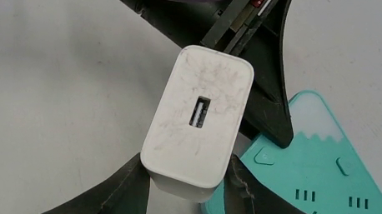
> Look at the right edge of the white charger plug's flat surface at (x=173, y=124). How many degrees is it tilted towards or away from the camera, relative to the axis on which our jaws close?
1 degree away
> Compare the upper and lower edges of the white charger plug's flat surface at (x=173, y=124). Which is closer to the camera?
Lower
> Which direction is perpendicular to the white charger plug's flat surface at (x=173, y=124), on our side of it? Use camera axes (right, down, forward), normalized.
x=0.00, y=-0.35, z=-0.94
